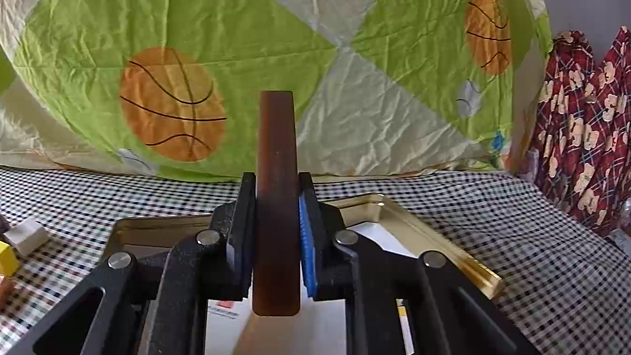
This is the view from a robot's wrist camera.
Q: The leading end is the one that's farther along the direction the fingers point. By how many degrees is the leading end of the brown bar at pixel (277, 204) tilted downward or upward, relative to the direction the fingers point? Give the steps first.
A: Ends: upper (277, 91); lower (276, 316)
Axis, lower to upper (right, down, forward): [-0.06, -0.92, 0.38]
Fingers: [-0.14, -0.48, 0.87]
Result: Upward by 39 degrees
